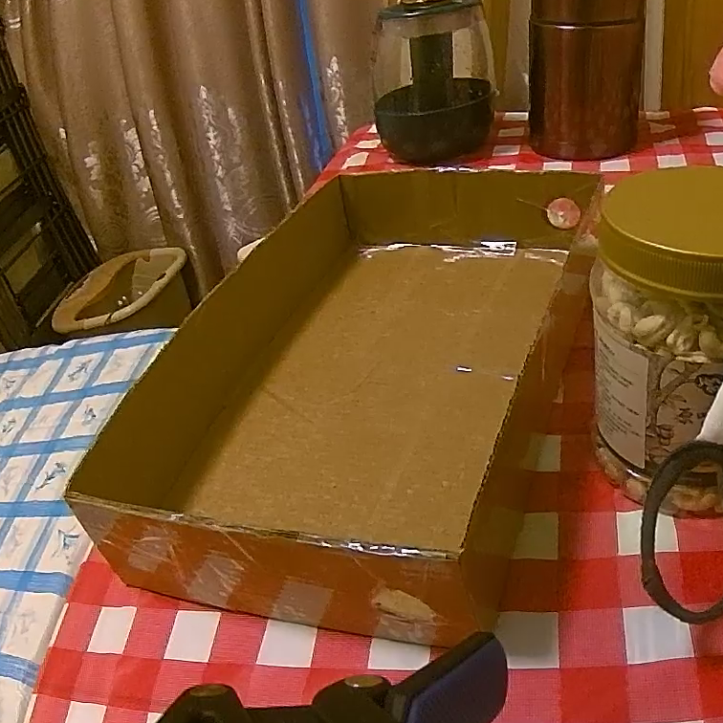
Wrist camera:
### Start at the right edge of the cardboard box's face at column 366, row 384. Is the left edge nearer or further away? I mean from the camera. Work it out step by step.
Normal (right, down, forward): x=-0.24, y=-0.79, z=-0.56
Result: further away

